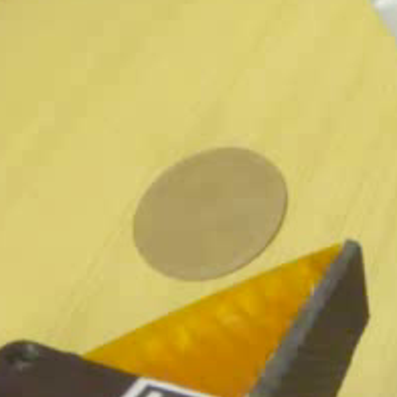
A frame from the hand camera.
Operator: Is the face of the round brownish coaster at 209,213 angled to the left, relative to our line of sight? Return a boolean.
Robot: True
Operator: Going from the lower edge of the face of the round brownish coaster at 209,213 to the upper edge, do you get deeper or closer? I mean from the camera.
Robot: Deeper.
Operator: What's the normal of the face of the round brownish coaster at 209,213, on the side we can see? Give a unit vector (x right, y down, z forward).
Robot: (-0.49, -0.53, -0.69)
